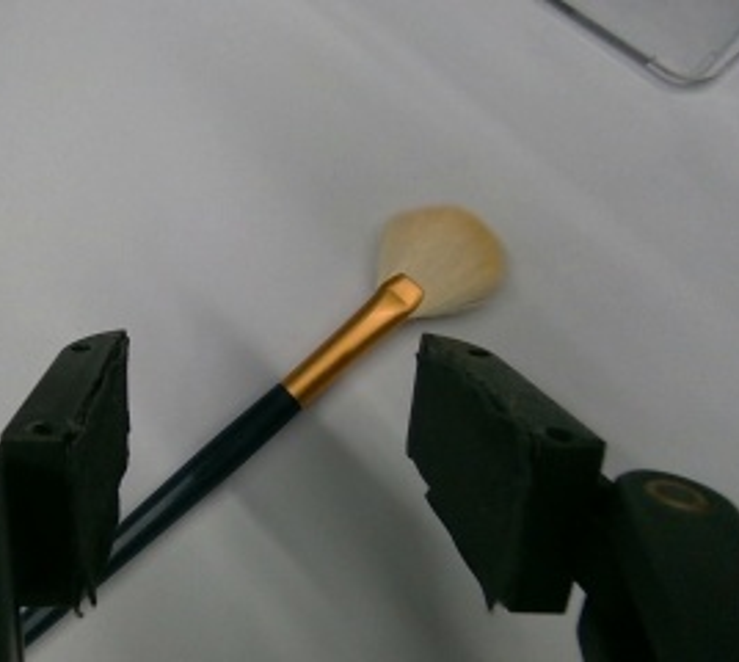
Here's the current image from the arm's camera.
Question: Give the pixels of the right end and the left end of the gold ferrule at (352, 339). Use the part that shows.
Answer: (413, 281) and (293, 395)

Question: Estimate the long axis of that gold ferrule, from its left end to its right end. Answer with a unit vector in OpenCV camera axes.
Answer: (0.71, -0.70, 0.12)

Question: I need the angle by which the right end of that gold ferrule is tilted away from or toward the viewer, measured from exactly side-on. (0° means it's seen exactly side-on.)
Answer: away by 6°

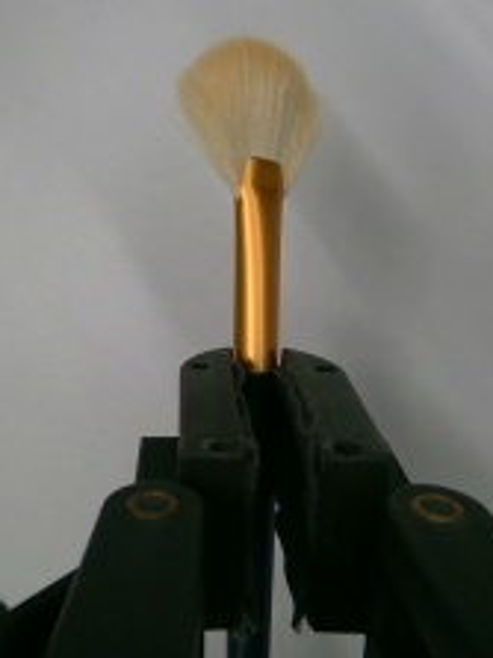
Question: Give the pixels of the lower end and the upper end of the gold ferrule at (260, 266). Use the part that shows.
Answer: (256, 370) and (264, 157)

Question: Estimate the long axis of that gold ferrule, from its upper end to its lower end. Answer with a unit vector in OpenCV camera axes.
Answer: (-0.03, 1.00, -0.02)

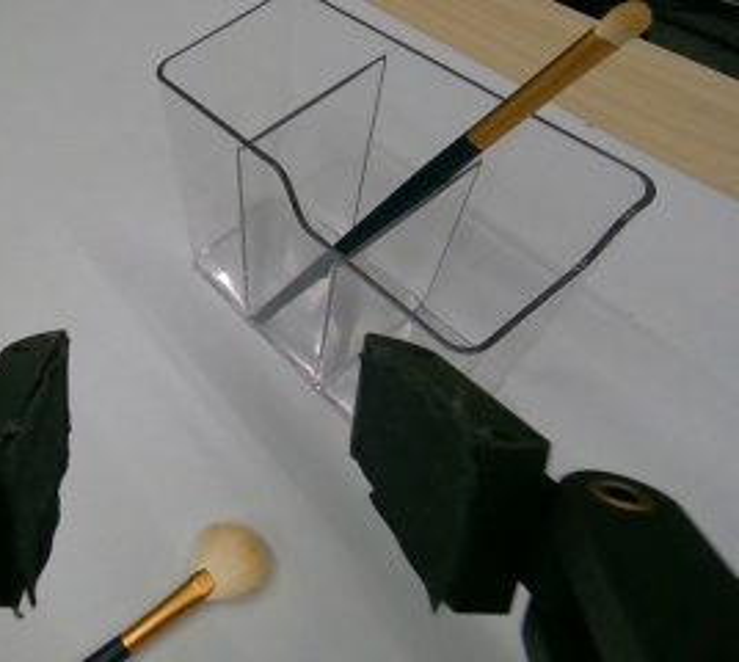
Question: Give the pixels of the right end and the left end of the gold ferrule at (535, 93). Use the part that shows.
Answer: (606, 37) and (473, 141)

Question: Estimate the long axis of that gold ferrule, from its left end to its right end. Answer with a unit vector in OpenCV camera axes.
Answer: (0.67, -0.42, -0.61)

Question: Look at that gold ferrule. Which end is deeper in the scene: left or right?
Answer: left

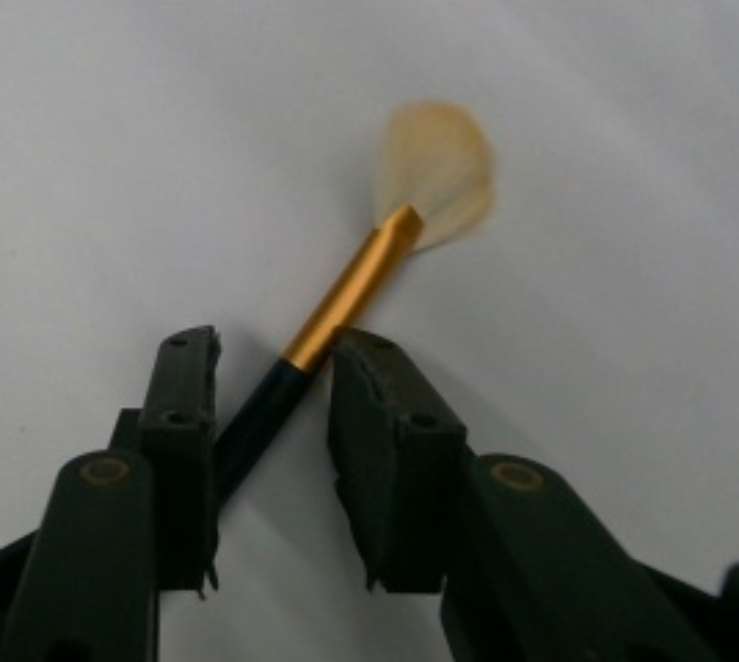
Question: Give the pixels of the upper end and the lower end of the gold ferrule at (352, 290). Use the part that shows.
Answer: (415, 210) and (293, 365)

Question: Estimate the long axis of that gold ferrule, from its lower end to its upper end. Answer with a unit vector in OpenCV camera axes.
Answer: (0.60, -0.79, 0.13)

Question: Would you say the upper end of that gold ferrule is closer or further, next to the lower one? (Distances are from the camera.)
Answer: further

